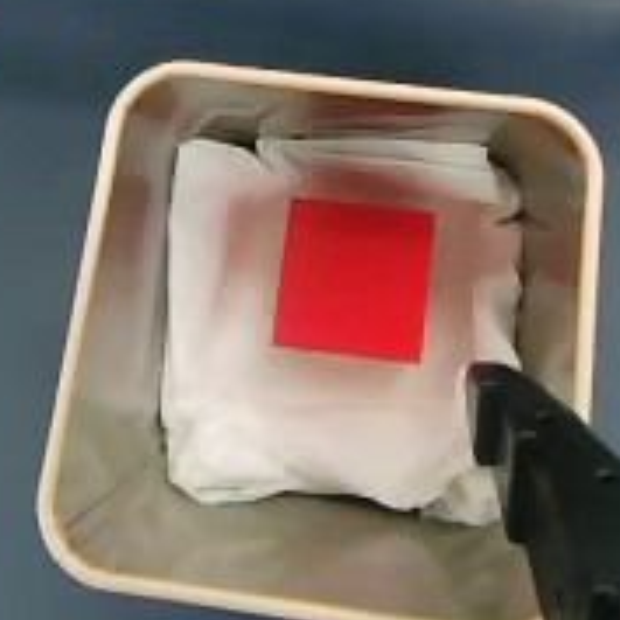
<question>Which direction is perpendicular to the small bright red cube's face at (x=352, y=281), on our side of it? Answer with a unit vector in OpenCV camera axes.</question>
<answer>(0.00, -0.02, -1.00)</answer>
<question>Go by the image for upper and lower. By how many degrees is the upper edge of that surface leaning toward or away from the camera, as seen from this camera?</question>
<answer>away by 3°</answer>
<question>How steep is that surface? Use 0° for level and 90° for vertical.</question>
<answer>4°</answer>
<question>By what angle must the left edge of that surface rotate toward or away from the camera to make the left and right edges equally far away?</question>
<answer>turn it away from the camera by 3°</answer>
